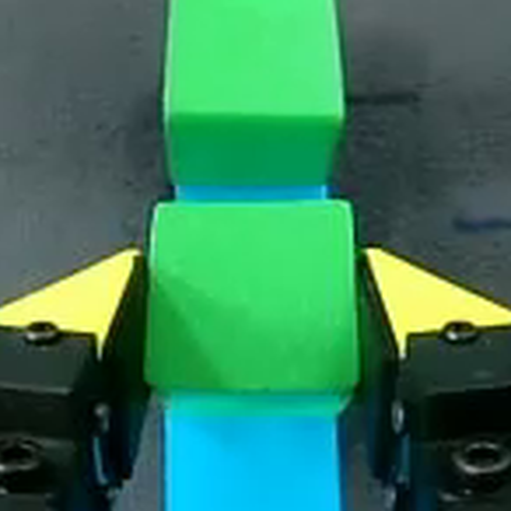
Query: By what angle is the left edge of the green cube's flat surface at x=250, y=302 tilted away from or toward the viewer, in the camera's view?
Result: 2° away
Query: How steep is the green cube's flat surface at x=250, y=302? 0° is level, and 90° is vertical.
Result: 4°
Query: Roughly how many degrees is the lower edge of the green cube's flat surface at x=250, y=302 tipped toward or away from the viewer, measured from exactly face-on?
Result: 16° toward
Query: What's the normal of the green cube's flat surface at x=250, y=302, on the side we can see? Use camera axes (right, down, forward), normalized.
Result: (-0.02, -0.34, -0.94)
